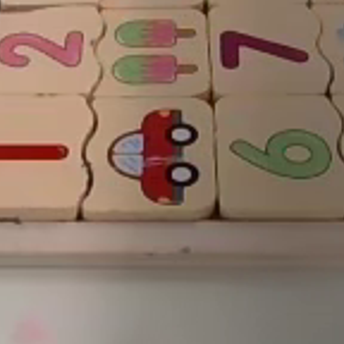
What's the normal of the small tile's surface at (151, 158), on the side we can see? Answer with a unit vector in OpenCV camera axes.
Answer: [-0.01, -0.68, -0.73]
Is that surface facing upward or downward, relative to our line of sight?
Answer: up
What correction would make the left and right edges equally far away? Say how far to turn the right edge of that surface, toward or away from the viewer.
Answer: turn it 2 degrees away from the viewer
